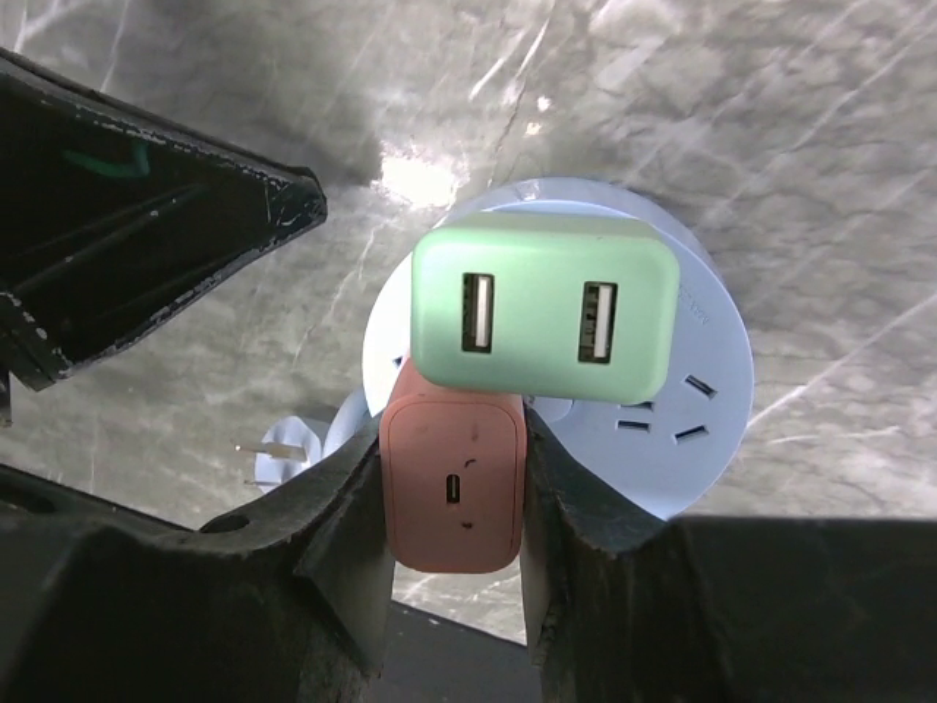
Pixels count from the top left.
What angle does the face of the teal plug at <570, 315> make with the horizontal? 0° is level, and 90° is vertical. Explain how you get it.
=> Normal (right, down, forward): (-0.12, 0.27, -0.95)
Up: (-0.16, 0.48, -0.86)
Result: 13°
